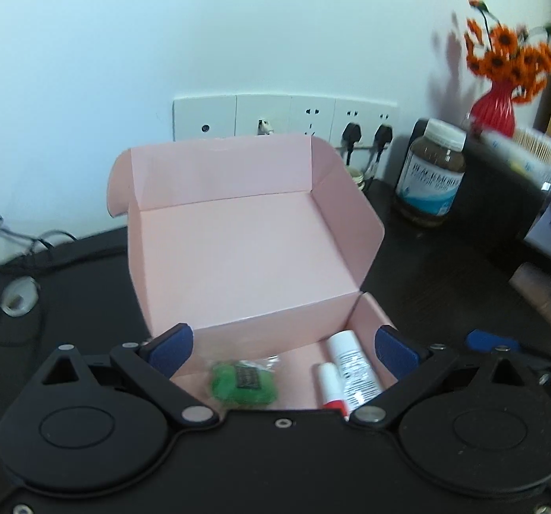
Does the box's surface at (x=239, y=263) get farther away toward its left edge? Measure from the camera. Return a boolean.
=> False
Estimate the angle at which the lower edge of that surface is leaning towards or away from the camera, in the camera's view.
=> Towards the camera by 30 degrees.
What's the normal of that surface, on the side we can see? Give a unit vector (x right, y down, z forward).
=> [0.23, -0.52, -0.82]
